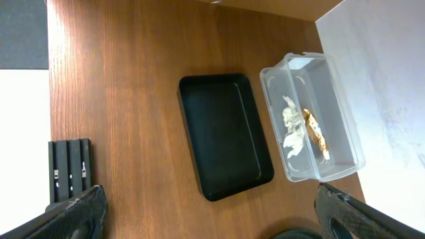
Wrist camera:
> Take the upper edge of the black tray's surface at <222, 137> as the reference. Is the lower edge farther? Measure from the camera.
no
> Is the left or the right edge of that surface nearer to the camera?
left
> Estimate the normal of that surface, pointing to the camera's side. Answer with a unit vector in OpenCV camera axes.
(0.40, -0.23, -0.89)
